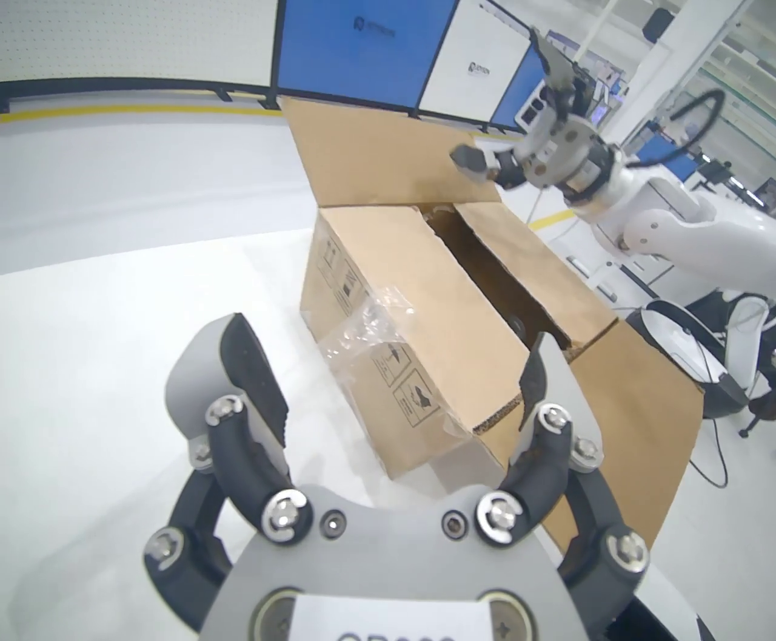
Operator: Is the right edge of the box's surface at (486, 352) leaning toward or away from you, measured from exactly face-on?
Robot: Away from me
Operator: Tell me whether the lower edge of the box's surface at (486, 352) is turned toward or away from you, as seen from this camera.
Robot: Toward me
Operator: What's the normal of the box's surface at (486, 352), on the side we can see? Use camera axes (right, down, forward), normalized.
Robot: (0.30, -0.58, -0.76)
